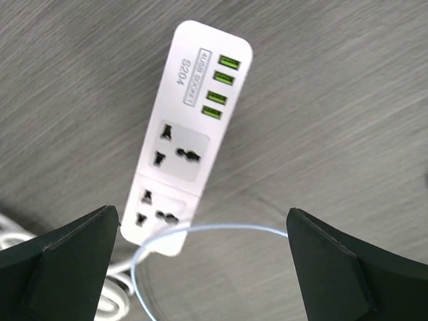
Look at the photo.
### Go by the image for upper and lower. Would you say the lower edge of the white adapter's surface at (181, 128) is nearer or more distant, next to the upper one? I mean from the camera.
more distant

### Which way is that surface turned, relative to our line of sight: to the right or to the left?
left

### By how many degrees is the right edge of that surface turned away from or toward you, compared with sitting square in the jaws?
7 degrees toward

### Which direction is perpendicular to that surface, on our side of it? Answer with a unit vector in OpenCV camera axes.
[-0.09, 0.26, -0.96]

